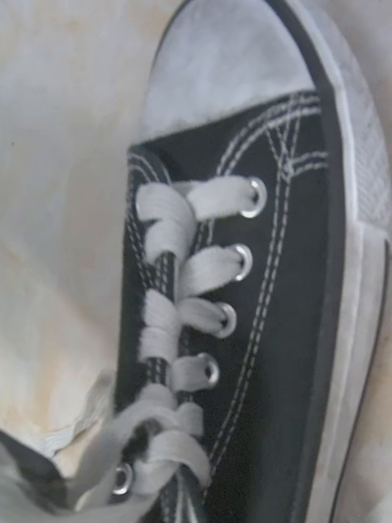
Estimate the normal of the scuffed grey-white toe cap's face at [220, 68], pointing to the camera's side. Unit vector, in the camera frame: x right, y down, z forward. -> [-0.61, -0.30, -0.73]
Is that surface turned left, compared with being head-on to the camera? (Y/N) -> Y
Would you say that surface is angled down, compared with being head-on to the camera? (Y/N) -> N
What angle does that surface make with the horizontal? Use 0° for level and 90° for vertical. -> 7 degrees
